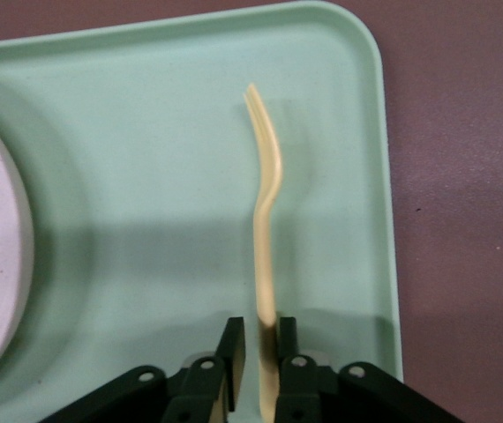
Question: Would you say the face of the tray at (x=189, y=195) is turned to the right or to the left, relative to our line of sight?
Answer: left

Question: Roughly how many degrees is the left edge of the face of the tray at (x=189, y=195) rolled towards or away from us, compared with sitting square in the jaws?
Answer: 7° away

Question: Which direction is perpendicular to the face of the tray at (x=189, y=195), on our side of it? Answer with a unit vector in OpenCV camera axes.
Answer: (-0.21, 0.01, -0.98)

